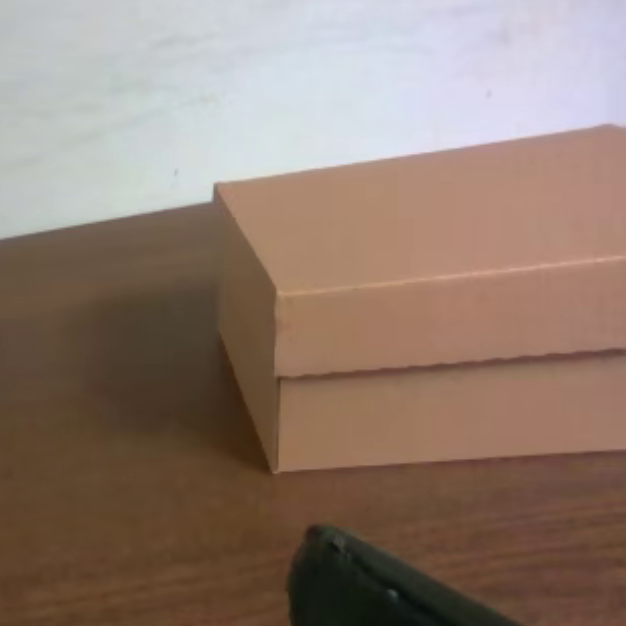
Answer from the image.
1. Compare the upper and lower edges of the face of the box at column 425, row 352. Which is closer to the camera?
the upper edge
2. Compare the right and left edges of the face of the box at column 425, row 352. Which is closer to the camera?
the left edge
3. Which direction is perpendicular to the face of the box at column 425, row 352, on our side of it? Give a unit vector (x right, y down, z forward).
x=0.28, y=0.58, z=-0.77
